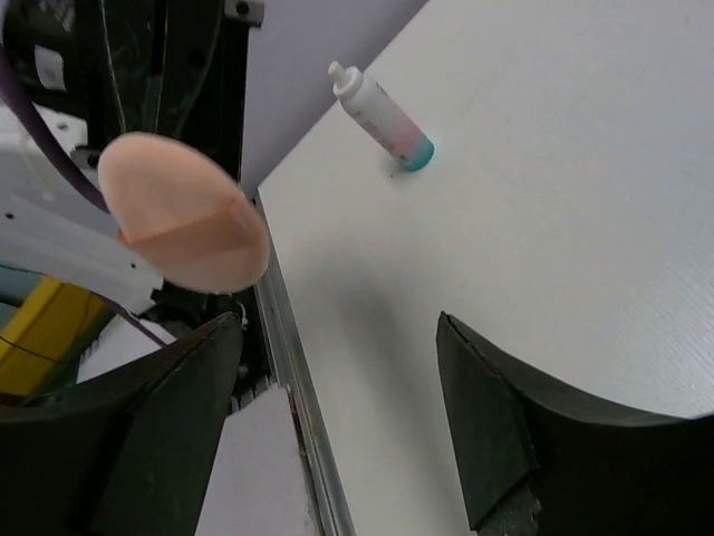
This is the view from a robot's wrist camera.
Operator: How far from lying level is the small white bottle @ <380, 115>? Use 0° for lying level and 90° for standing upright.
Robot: 84 deg
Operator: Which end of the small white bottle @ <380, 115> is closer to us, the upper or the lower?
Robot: upper
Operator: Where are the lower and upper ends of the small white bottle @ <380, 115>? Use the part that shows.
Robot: <427, 162> and <330, 65>
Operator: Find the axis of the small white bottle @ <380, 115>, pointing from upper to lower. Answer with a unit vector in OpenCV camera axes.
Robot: x=0.68, y=0.45, z=0.57
